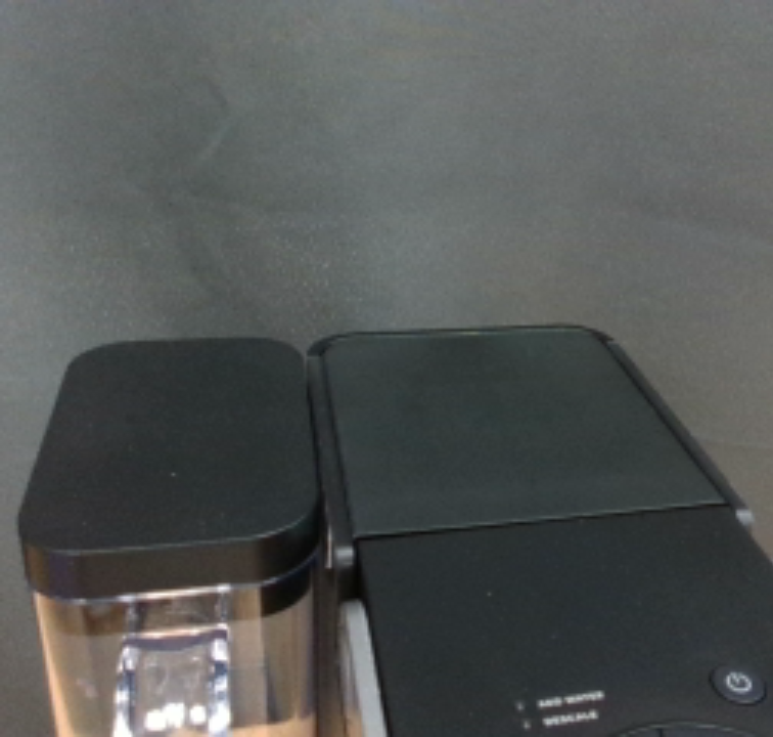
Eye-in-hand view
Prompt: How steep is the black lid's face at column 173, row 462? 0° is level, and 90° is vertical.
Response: 1°.

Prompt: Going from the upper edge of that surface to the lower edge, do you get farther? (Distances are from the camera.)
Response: No.

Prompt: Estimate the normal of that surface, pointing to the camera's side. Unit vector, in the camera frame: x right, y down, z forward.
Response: [0.02, -0.88, -0.47]

